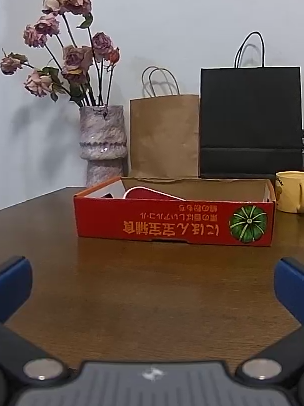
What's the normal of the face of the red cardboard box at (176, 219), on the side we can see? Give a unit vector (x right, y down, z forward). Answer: x=-0.25, y=0.24, z=-0.94
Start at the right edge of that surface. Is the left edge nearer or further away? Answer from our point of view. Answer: further away
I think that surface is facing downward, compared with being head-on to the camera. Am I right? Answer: yes
